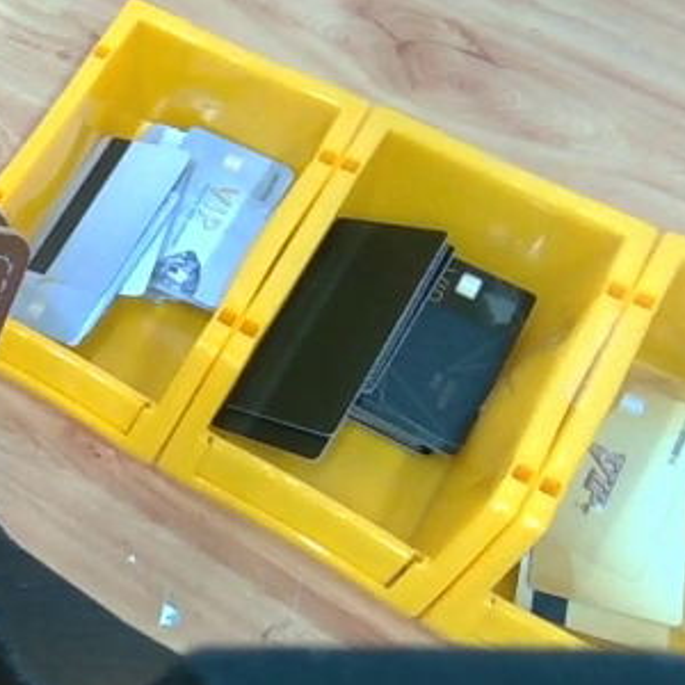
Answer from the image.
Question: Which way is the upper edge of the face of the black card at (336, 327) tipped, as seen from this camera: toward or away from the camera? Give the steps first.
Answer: Normal (right, down, forward): (-0.06, -0.54, -0.84)
Result: Away.

